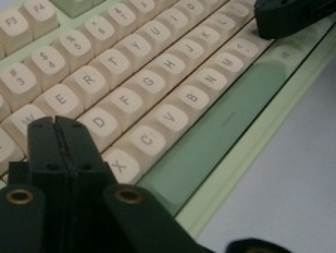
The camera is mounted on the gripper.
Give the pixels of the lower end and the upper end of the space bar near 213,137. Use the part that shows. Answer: 157,201 and 278,61
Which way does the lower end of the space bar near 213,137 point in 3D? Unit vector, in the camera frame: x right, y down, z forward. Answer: [-0.49, 0.54, -0.69]
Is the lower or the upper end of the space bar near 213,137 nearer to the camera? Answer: The lower end
